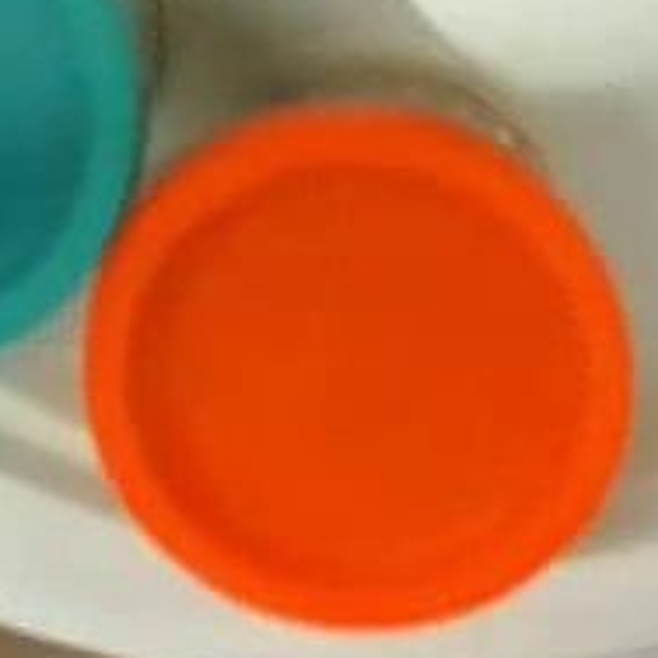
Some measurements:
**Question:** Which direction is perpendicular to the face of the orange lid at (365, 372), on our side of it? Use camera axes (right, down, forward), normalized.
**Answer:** [-0.10, 0.31, -0.94]

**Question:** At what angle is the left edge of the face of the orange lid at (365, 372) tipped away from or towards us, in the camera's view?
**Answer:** 5 degrees away.

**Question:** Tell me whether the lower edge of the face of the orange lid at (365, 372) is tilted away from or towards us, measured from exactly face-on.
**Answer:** Away.

